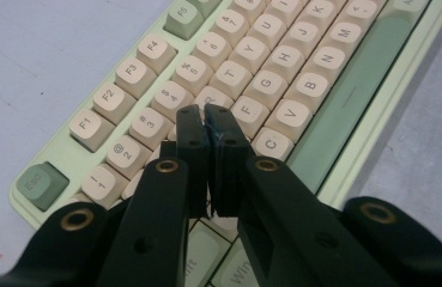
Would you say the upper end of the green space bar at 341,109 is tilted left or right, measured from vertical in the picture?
Right
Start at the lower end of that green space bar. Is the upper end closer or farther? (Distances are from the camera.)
Farther
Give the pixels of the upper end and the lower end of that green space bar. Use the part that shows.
397,17 and 297,183
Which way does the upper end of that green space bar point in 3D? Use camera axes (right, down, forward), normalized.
[0.55, -0.79, 0.27]
